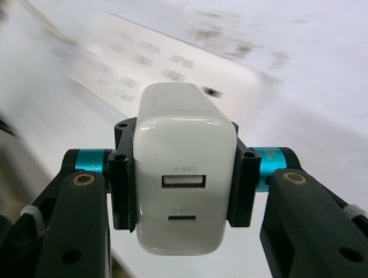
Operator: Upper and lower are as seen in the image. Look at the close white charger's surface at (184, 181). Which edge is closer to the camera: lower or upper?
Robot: the upper edge
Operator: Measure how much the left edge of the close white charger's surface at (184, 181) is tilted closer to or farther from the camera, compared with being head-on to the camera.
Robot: closer to the camera by 7 deg
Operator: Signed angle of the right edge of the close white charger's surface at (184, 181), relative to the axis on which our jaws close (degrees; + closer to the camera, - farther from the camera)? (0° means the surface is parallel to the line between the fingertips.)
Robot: 1
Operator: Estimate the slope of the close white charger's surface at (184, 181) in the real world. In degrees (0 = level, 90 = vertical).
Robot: 42 deg
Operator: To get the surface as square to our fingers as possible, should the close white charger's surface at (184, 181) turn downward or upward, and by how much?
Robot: turn it upward by 2 deg
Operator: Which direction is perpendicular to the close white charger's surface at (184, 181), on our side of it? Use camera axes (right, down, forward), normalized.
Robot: [0.11, 0.33, -0.94]
